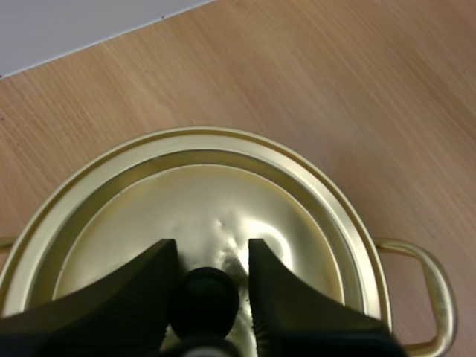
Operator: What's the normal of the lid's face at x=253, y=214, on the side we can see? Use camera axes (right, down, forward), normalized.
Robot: [0.07, -0.29, -0.96]
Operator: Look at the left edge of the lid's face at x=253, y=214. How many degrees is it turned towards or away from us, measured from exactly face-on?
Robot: towards by 7°
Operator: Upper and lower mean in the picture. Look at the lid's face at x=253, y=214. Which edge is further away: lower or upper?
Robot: upper
